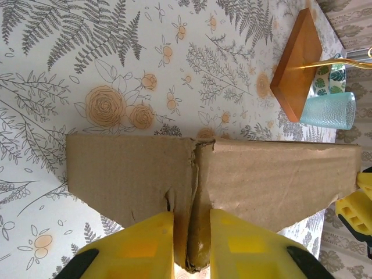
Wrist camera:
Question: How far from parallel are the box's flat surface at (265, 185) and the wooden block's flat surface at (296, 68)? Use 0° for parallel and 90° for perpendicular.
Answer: 3°

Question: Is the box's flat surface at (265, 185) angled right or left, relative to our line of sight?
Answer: right

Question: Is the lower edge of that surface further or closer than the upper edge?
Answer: further

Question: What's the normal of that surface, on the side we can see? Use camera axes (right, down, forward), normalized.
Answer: x=0.65, y=0.12, z=-0.75

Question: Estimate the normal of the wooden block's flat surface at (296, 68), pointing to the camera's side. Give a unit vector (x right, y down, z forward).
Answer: x=0.66, y=0.08, z=-0.75

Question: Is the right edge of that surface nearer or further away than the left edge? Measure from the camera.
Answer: further away

